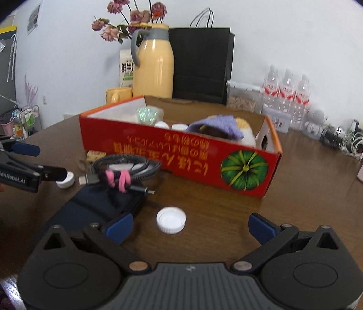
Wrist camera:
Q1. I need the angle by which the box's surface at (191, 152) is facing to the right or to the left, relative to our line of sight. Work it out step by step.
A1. Normal (right, down, forward): x=-0.36, y=0.45, z=-0.82
Result: To the left by 21°

